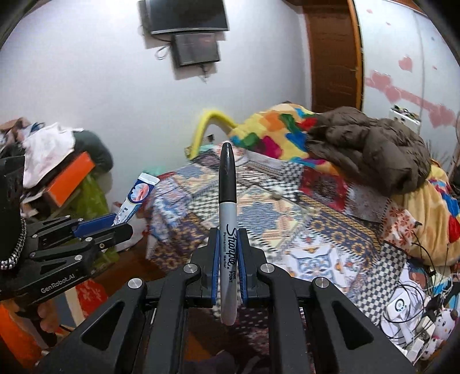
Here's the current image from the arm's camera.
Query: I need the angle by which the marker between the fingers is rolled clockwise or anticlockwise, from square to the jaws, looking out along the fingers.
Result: 1° anticlockwise
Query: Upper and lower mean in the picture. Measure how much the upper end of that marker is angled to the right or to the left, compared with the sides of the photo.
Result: 1° to the left
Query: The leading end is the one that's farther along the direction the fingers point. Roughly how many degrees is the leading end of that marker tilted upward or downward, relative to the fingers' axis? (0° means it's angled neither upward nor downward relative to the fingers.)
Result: 58° upward
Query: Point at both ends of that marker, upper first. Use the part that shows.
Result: 226,142 and 229,325
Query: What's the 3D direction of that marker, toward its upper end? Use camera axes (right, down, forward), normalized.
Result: x=-0.02, y=-0.95, z=0.31
